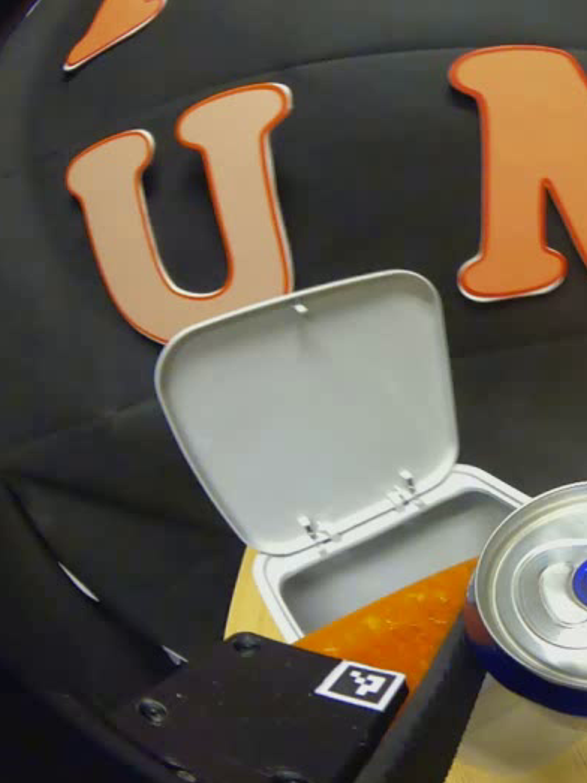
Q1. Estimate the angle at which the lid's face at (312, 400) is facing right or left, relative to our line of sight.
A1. right by 21 degrees

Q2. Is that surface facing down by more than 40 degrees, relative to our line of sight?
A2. no

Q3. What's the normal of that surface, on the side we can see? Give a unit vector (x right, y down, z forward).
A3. [0.30, 0.36, -0.88]

